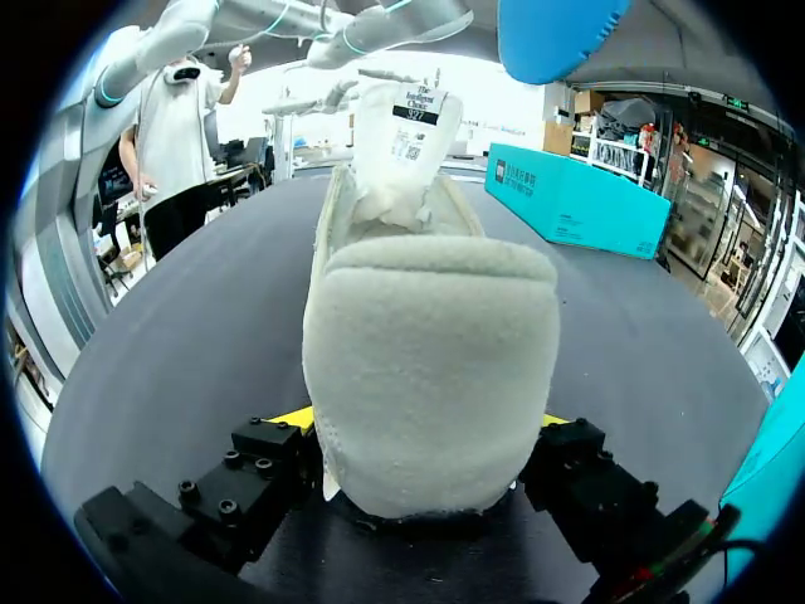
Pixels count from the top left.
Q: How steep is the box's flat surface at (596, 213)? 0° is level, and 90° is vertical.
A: 90 degrees
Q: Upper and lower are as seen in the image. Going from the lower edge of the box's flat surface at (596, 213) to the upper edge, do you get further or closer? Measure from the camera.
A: closer
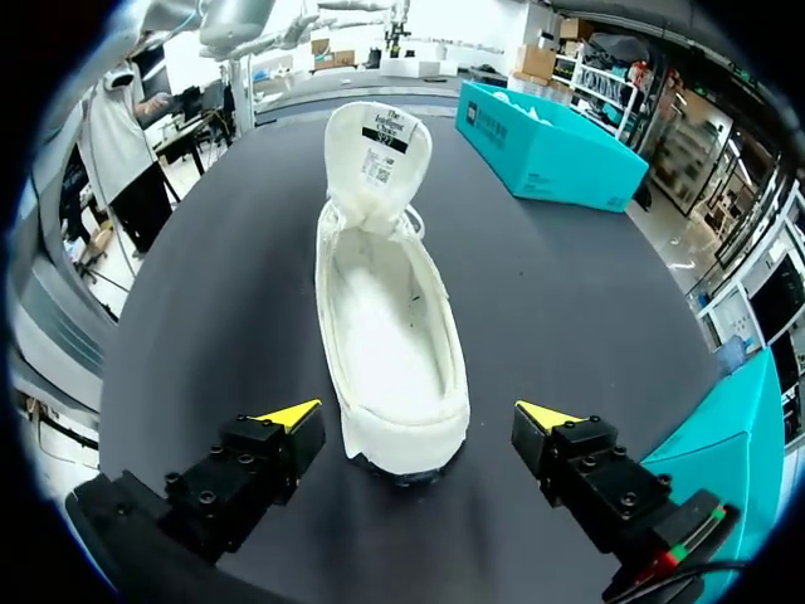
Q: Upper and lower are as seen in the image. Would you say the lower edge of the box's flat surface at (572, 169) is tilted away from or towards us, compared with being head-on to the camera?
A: away
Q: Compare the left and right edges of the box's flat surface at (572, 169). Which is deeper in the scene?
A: right
